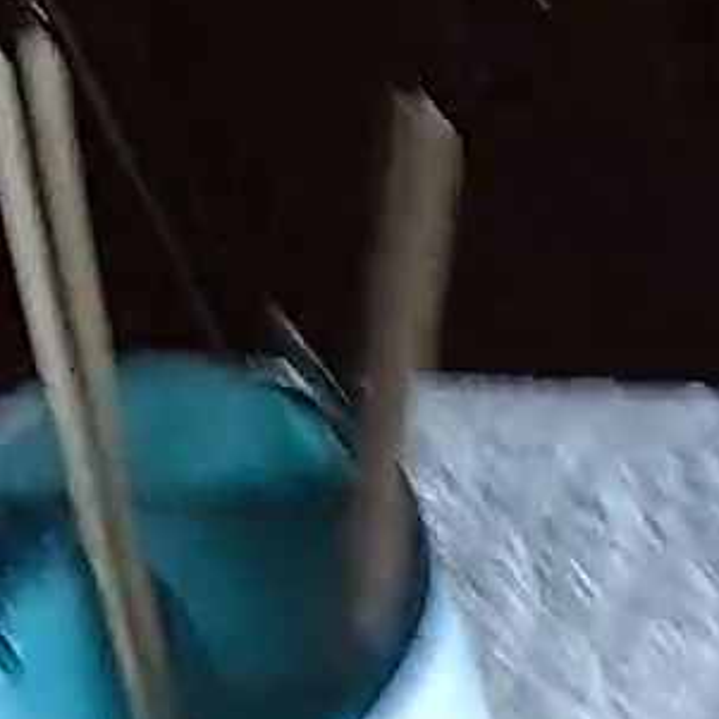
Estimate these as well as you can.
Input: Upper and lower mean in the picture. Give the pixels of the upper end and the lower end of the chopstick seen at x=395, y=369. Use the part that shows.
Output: x=433, y=95 and x=360, y=645
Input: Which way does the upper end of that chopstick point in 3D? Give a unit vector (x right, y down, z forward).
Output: (0.10, -0.91, -0.41)
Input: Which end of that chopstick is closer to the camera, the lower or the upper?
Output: Upper.
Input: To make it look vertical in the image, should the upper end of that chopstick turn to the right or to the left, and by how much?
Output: Turn it 8 degrees left.
